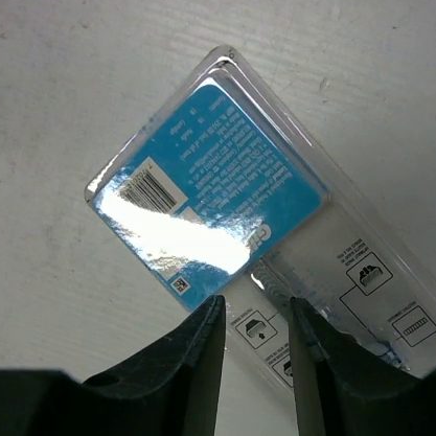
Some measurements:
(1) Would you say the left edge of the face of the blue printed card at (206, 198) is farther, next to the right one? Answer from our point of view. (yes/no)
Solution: Yes.
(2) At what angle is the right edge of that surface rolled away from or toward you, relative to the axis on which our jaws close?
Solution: 9° toward.
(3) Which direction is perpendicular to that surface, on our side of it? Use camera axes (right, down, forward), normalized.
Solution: x=-0.24, y=0.16, z=-0.96
